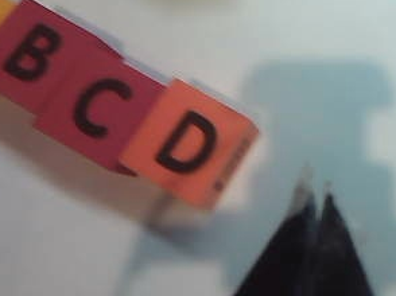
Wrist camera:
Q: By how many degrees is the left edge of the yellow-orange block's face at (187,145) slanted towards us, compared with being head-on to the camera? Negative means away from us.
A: -12
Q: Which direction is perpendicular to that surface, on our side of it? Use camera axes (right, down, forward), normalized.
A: x=-0.18, y=-0.10, z=-0.98
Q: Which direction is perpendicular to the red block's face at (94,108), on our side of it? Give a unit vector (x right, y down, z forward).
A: x=-0.20, y=-0.12, z=-0.97
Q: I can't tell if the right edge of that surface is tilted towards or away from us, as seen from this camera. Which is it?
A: Towards
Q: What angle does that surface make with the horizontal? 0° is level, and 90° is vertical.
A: 0°
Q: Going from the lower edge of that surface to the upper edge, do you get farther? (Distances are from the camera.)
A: Yes
